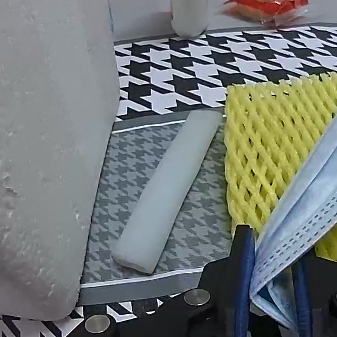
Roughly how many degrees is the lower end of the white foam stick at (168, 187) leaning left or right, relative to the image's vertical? left by 27°
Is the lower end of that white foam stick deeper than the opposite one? no
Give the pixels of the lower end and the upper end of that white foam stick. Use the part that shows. (129, 268) and (210, 107)
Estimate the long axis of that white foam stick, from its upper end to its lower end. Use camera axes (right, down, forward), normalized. [-0.40, 0.72, -0.56]
